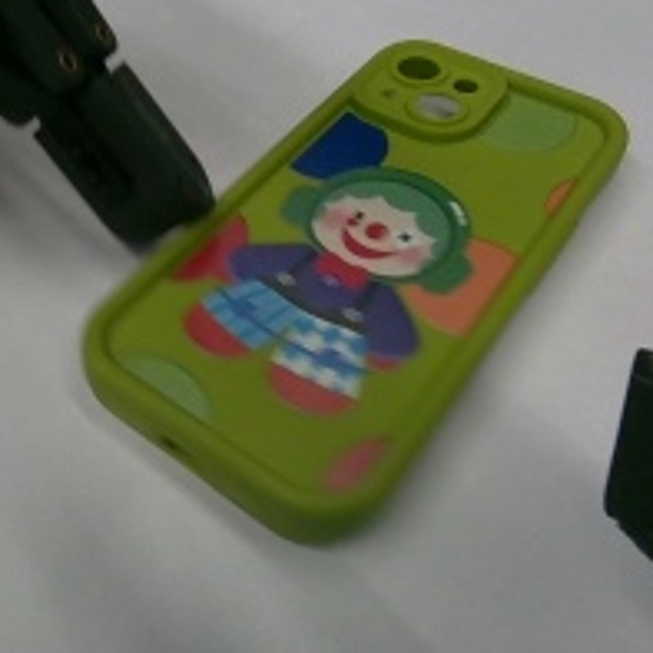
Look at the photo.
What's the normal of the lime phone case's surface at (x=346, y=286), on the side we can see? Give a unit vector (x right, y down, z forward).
(0.07, -0.60, -0.80)
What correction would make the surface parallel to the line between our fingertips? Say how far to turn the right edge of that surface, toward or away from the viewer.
turn it away from the viewer by 5 degrees
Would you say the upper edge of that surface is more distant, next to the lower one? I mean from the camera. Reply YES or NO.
YES
